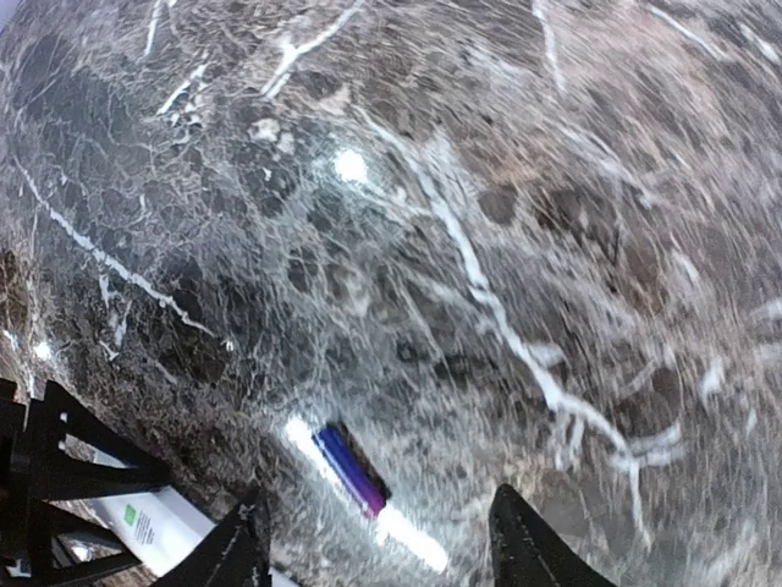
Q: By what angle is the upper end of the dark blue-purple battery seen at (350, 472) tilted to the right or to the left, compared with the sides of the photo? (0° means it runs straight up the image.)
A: to the left by 34°
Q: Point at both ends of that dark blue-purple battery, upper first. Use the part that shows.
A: (322, 429) and (379, 514)
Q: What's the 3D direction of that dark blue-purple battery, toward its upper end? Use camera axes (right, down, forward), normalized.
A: x=-0.55, y=-0.81, z=0.19
